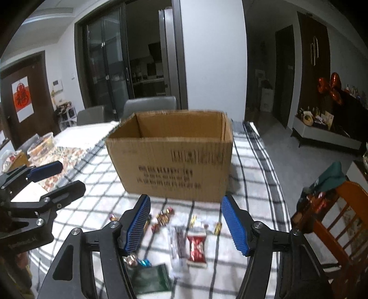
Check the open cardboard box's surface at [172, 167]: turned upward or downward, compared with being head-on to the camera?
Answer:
down
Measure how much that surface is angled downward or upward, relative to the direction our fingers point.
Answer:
23° down
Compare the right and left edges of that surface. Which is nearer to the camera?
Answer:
right
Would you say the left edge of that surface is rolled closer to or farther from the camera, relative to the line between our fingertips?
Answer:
farther
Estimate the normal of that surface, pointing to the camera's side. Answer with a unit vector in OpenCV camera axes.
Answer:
x=-0.18, y=0.56, z=-0.81
